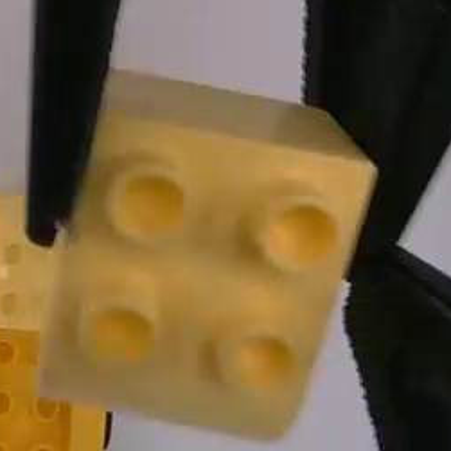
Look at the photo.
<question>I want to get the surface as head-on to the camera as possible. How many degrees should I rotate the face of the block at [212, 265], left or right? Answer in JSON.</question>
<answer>{"turn": "left", "degrees": 6}</answer>
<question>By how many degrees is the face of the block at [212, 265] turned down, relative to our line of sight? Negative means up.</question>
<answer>26</answer>
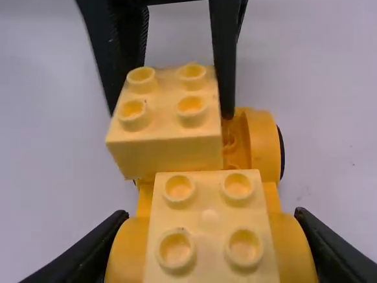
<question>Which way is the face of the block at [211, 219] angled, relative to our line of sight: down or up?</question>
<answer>up</answer>
